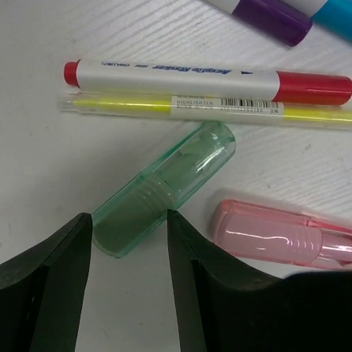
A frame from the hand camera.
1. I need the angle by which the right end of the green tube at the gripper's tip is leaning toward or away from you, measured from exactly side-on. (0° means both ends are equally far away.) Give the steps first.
Ends: right (229, 129); left (97, 246)
Axis, left to right (right, down, forward): (0.75, -0.66, -0.06)
Result: 7° toward.
